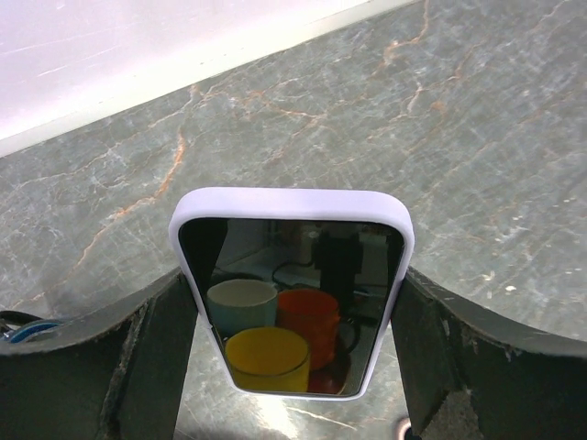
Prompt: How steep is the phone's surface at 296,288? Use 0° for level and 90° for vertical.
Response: 57°

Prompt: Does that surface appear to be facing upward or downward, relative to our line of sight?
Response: down

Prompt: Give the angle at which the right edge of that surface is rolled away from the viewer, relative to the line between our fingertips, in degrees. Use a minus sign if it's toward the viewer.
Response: -3

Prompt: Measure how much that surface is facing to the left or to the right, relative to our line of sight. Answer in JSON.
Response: {"direction": "left", "degrees": 5}

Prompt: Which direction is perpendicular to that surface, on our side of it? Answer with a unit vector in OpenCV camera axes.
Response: (-0.06, 0.70, -0.71)

